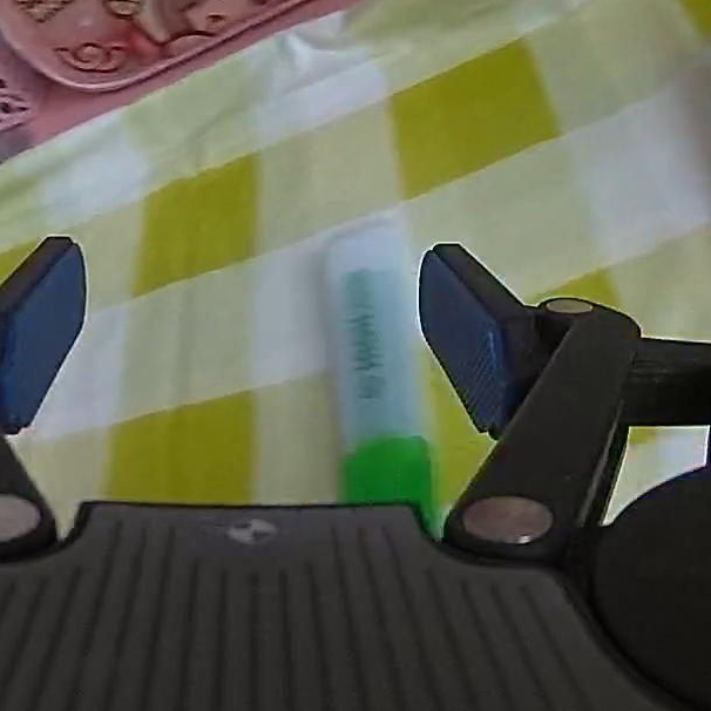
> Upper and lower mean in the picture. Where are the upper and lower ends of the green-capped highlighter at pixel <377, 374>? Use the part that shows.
<361, 222> and <391, 525>
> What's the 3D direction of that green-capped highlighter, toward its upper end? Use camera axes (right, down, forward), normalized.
[-0.07, -0.80, 0.60]
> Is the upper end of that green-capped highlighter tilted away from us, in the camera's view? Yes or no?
yes
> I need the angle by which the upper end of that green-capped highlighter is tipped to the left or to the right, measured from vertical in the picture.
6 degrees to the left
